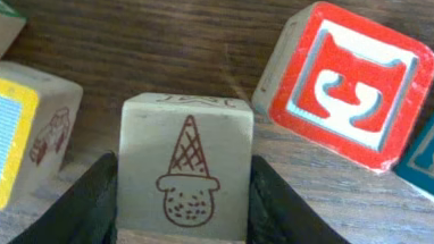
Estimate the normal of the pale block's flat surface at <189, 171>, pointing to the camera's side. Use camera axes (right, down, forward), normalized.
(-0.01, 0.21, -0.98)

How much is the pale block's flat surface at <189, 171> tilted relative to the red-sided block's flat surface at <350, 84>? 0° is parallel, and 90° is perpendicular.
3°.

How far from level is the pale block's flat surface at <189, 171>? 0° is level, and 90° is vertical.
5°.

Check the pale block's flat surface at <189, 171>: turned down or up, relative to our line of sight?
Down.

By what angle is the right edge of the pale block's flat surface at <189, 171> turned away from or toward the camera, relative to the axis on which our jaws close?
6° toward the camera.

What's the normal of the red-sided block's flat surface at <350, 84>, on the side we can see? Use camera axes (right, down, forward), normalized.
(0.01, 0.17, -0.99)

